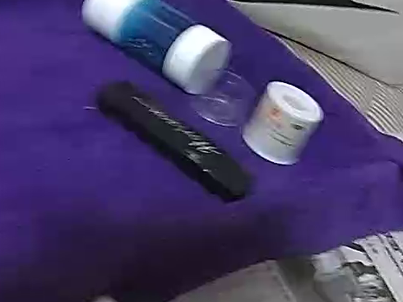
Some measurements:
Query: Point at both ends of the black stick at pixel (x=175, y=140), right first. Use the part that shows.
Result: (x=245, y=197) and (x=101, y=87)
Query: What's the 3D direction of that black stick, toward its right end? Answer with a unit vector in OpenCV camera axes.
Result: x=0.76, y=0.60, z=-0.25
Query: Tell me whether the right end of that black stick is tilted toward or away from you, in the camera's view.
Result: Toward me.
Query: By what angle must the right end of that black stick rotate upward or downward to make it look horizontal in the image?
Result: Turn it upward by 38 deg.
